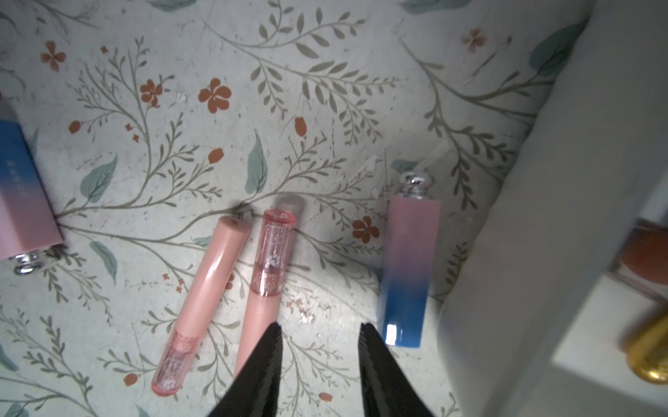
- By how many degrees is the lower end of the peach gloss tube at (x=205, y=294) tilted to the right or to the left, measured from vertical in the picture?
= to the left by 23°
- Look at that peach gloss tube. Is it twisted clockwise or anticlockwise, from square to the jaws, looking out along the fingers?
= clockwise
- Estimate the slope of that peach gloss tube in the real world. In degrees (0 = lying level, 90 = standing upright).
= 1°
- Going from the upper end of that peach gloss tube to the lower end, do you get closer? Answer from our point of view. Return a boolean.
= false
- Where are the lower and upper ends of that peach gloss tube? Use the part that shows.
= (x=161, y=395) and (x=238, y=218)
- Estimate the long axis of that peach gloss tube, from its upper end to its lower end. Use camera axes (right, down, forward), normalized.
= [-0.47, 0.87, 0.15]
